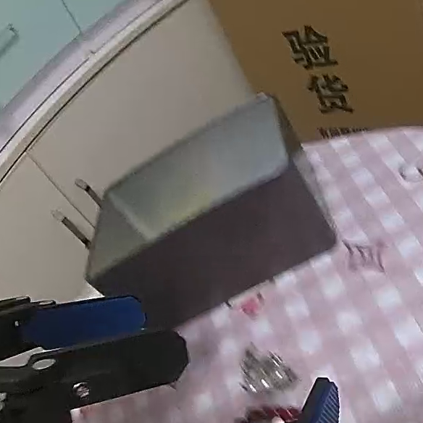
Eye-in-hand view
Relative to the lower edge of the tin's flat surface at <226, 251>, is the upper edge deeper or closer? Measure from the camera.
closer
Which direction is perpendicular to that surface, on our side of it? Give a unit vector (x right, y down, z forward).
[0.04, 0.61, -0.79]
